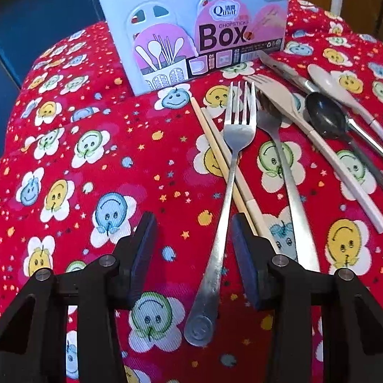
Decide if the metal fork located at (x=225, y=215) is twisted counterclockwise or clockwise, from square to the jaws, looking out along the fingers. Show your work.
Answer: Ends: upper (x=246, y=81); lower (x=194, y=345)
Axis, lower to upper (right, down, forward): (0.24, -0.90, 0.36)
Fingers: (0.01, -0.40, 0.92)
Result: clockwise
